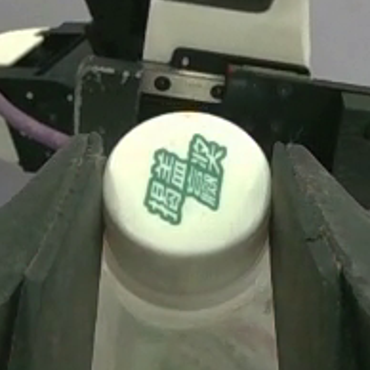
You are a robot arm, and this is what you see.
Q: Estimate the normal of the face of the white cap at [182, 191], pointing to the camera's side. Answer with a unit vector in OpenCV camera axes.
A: x=0.04, y=-0.48, z=-0.88
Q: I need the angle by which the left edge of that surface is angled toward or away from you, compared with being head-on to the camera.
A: 2 deg toward.
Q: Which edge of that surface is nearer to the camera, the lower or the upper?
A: Lower.
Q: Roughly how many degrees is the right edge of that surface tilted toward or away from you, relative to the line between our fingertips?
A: 3 deg away.
